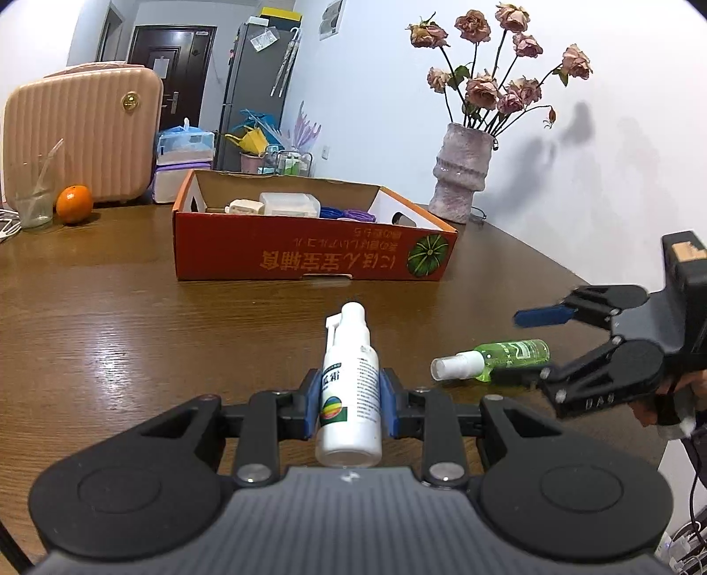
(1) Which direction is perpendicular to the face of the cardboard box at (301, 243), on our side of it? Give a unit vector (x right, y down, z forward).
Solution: [0.36, 0.53, -0.76]
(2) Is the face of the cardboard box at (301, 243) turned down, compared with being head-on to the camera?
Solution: Yes.
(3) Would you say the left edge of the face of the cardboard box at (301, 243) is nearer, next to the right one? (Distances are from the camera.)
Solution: Yes.
